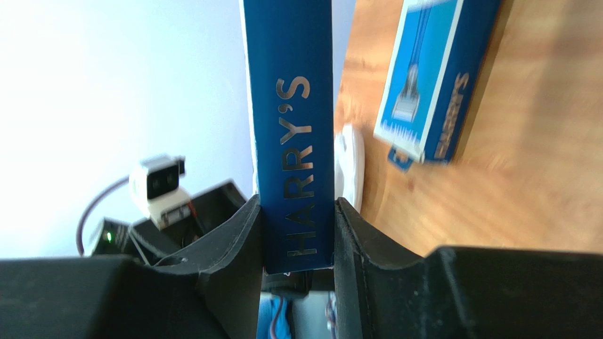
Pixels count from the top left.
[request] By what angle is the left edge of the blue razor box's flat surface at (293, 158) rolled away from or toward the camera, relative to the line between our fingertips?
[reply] 5° toward
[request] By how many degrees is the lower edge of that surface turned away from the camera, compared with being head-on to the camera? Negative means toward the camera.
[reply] 13
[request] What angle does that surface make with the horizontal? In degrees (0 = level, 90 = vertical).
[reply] 84°
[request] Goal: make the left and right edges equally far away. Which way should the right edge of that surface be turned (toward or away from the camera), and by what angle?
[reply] Turn it 3° toward the camera
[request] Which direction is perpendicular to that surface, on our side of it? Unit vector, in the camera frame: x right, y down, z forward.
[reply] (0.08, 0.26, -0.96)
